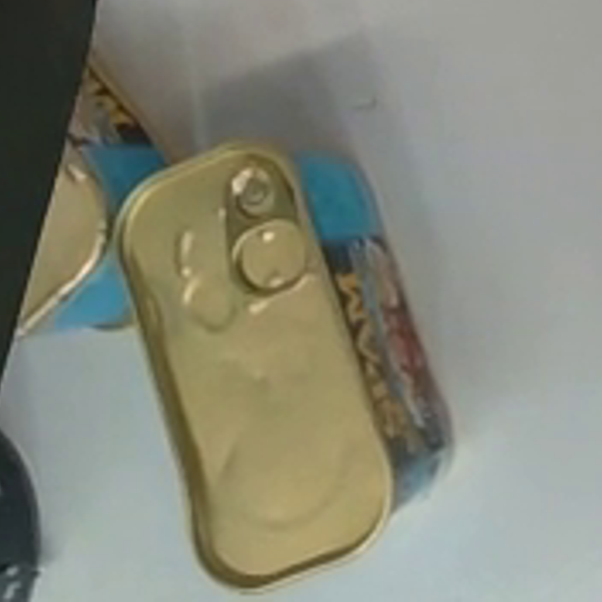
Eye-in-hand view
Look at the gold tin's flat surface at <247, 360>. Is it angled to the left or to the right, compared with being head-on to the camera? to the left
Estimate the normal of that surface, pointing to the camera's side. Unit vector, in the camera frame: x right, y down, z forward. (-0.44, 0.11, -0.89)
